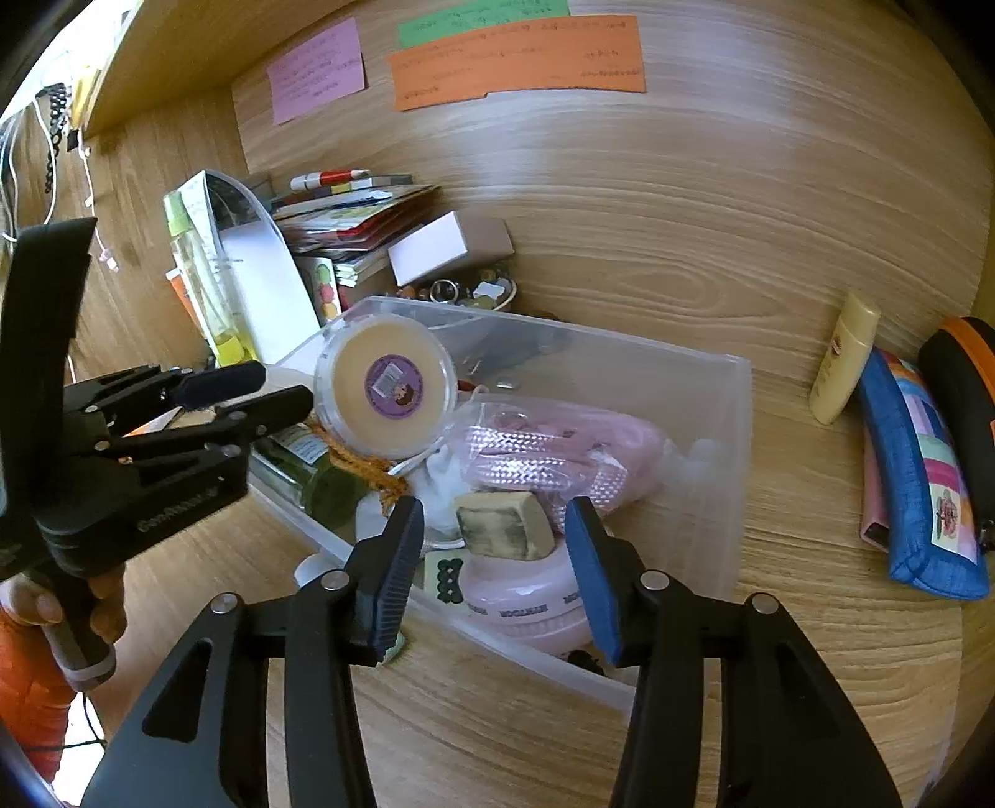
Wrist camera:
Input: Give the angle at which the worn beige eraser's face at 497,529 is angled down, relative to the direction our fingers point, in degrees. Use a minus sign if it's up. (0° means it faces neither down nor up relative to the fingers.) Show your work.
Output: Normal (right, down, forward): (-0.66, 0.08, -0.74)
Fingers: (-0.02, -0.23, 0.97)
Result: -7
